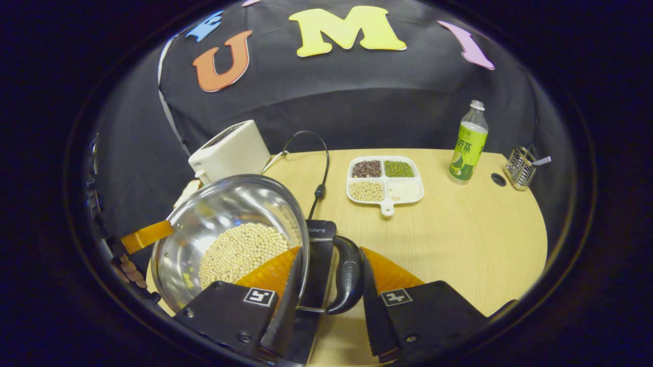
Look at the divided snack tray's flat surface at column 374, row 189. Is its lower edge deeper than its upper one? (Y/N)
N
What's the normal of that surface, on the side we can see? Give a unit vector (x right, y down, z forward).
(-0.19, -0.71, -0.68)
